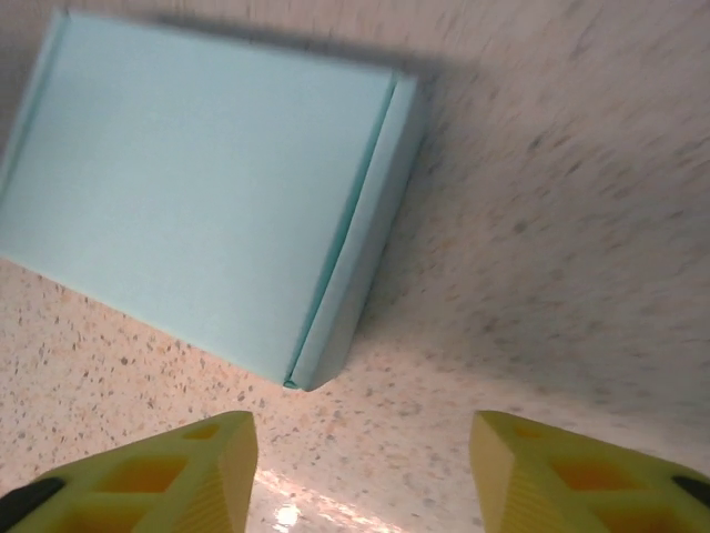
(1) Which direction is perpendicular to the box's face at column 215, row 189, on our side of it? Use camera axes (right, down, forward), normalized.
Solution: x=-0.27, y=-0.12, z=-0.96
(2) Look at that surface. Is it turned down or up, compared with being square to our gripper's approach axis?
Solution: up
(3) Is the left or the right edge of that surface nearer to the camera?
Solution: the right edge
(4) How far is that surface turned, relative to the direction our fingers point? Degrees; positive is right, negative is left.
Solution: -17
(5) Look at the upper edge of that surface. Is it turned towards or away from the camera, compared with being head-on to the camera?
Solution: away from the camera
